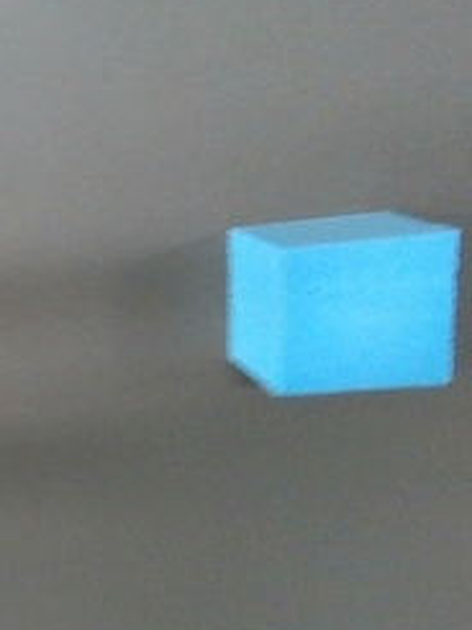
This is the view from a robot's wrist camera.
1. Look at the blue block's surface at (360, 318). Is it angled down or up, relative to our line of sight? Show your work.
Normal (right, down, forward): [0.25, 0.15, -0.96]
Result: Down
